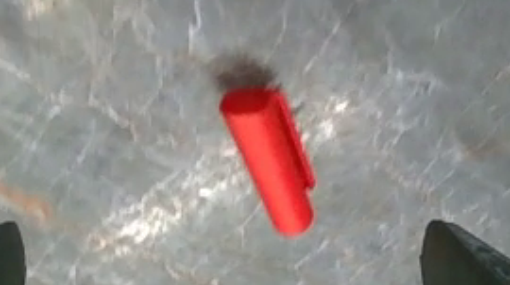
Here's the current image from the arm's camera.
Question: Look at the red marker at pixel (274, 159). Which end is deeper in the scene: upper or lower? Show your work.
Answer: Ends: lower (299, 233); upper (249, 84)
Axis, upper to lower (right, down, forward): (0.26, 0.77, 0.59)
Result: lower

